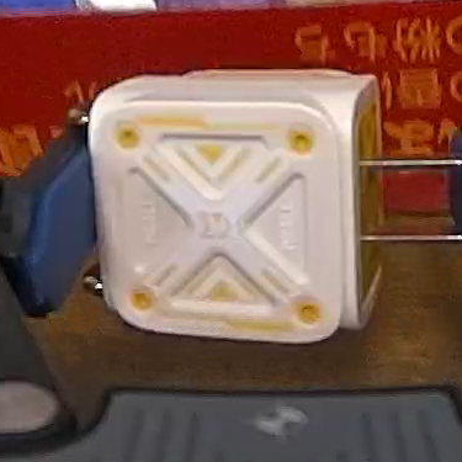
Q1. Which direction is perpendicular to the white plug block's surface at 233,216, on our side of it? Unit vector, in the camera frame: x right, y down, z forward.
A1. (-0.25, 0.34, -0.91)

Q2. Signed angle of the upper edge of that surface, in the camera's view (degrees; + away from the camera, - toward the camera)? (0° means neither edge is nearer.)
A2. -19

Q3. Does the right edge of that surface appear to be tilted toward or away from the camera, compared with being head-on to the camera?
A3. Toward the camera.

